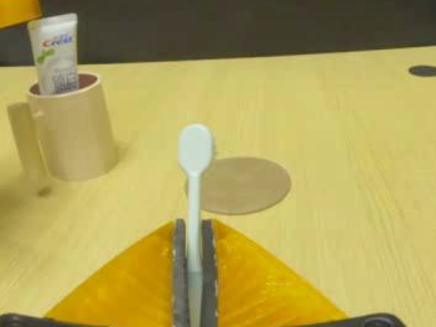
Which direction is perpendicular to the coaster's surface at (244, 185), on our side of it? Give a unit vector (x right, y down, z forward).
[-0.08, -0.82, -0.56]
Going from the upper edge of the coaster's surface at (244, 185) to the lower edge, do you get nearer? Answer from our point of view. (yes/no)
Yes.
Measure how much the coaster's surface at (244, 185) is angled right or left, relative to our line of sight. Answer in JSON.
{"direction": "left", "degrees": 5}
